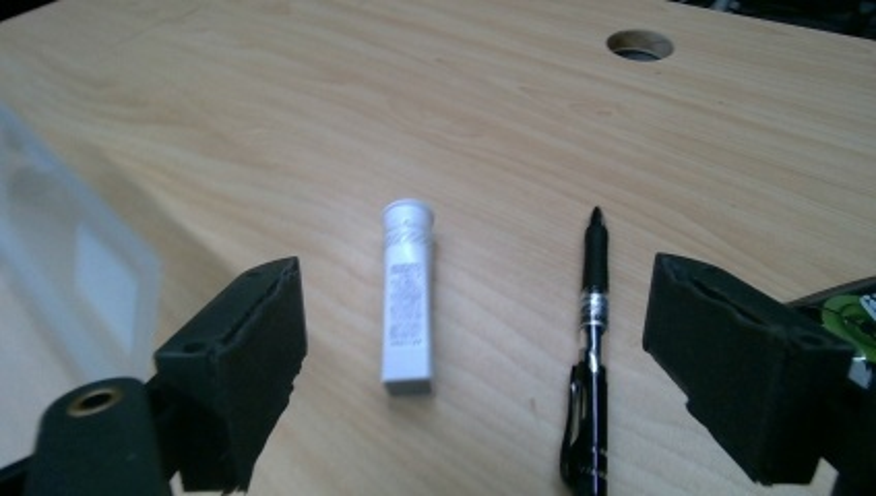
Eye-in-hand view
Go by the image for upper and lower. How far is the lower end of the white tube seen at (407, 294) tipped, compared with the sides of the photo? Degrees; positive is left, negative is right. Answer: 1
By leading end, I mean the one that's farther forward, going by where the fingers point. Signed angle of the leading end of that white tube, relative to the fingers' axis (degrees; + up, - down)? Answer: 36
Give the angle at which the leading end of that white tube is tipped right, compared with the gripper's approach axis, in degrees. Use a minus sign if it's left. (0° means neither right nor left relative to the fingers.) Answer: -2
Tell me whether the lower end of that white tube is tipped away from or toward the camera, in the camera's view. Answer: Toward the camera.
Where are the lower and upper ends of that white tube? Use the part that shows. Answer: (405, 393) and (409, 199)
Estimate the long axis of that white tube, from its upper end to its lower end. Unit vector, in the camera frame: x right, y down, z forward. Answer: x=0.02, y=0.81, z=-0.59
